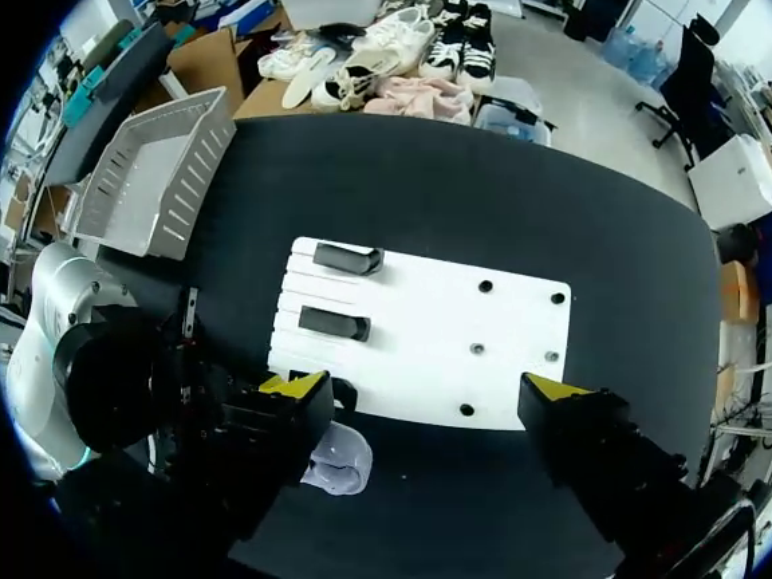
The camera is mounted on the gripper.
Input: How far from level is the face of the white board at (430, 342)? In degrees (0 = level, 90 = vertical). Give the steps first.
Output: Normal (right, down, forward): x=-0.08, y=-0.17, z=-0.98
Up: x=-0.08, y=-0.17, z=-0.98
Result: 0 deg.
